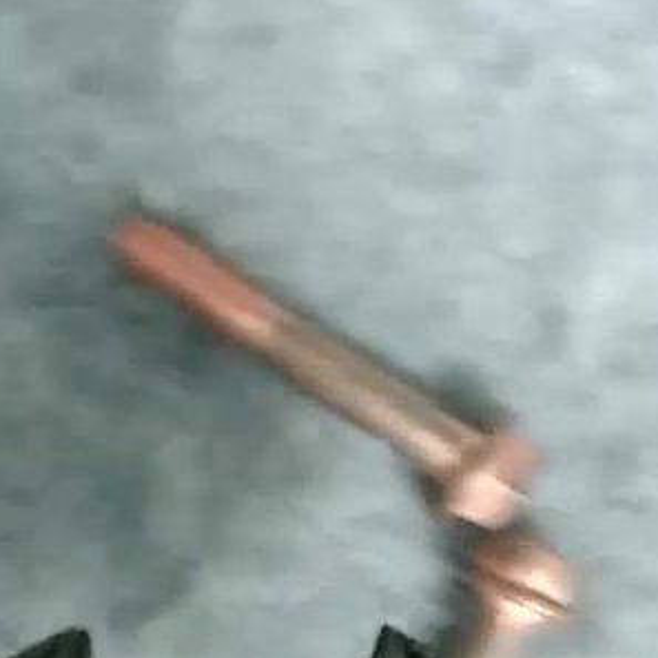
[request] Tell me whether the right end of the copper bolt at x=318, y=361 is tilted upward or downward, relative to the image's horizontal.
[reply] downward
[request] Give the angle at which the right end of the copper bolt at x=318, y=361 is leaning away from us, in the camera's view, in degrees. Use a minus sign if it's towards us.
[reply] 2
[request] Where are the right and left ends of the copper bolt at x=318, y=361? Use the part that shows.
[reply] x=526, y=499 and x=118, y=227
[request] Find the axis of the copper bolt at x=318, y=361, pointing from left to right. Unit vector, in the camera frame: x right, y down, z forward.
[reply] (0.83, 0.56, 0.02)
